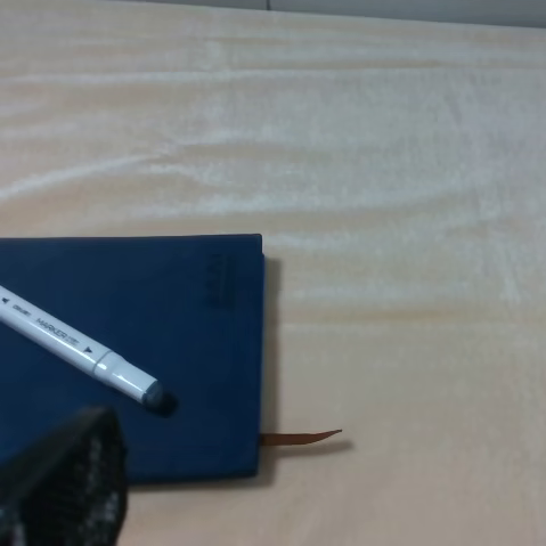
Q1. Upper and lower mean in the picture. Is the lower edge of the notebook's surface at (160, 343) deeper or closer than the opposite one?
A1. Closer.

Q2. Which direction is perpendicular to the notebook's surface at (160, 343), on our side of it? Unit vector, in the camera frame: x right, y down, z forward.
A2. [-0.04, -0.60, -0.80]

